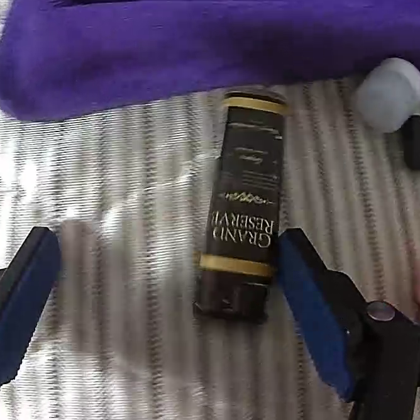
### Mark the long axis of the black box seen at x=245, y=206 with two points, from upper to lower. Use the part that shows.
x=260, y=93 and x=224, y=318

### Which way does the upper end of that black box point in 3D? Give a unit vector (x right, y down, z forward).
[0.18, -0.96, 0.24]

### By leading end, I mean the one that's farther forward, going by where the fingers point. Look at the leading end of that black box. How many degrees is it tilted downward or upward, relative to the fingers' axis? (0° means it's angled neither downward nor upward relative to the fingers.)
upward by 51°

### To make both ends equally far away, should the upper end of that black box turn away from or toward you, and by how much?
turn it toward me by 16°

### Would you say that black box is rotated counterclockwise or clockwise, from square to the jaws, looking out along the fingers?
clockwise

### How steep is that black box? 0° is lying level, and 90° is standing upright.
1°

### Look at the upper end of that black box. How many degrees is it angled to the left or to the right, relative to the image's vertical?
to the right by 9°

